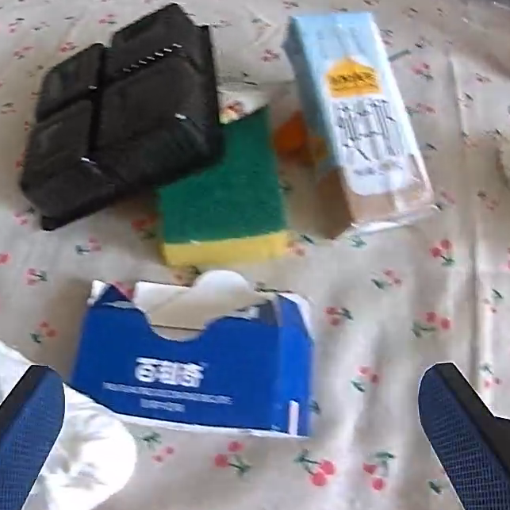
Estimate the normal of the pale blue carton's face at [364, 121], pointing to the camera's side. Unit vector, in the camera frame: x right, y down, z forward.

[0.08, -0.16, -0.98]

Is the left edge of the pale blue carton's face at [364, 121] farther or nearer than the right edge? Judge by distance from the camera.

nearer

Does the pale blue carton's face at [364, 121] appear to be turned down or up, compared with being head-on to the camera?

up

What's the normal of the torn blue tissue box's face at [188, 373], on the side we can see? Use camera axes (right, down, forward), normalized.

[-0.02, -0.45, -0.89]

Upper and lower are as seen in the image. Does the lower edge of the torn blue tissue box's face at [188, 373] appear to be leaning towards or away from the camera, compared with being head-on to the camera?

towards the camera

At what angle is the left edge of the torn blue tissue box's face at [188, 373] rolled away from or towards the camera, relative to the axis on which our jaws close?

away from the camera by 3 deg

